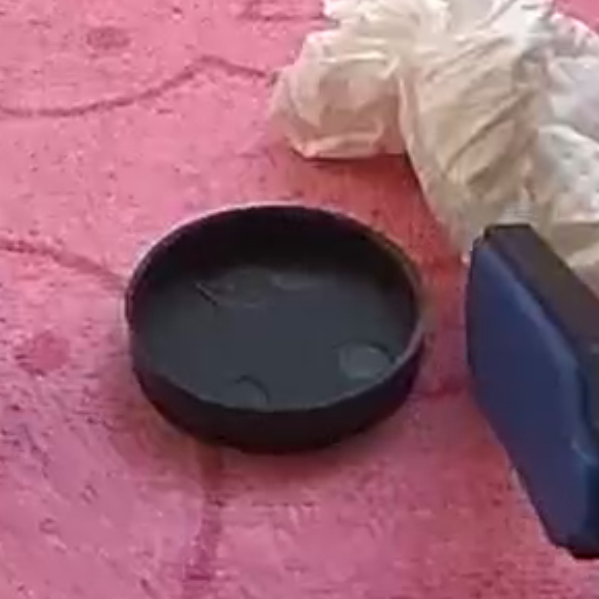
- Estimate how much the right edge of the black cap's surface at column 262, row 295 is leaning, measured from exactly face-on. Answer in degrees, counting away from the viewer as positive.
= -4
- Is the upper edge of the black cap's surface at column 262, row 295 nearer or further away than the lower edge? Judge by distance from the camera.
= Further away
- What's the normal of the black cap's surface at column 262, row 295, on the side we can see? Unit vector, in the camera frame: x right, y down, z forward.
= [-0.04, -0.73, -0.68]
